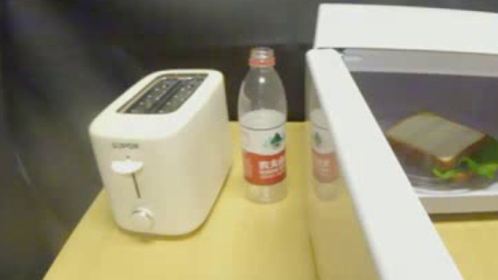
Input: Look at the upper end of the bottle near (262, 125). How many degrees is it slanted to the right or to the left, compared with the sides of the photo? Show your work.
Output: Ends: upper (261, 47); lower (266, 202)
Result: 2 degrees to the left
